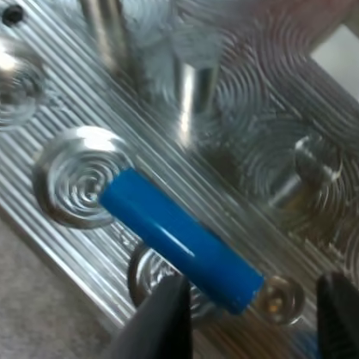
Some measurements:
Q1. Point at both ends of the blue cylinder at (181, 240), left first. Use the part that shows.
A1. (112, 180) and (251, 301)

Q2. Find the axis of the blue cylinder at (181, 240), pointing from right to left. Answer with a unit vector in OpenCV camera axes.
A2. [-0.75, -0.65, 0.10]

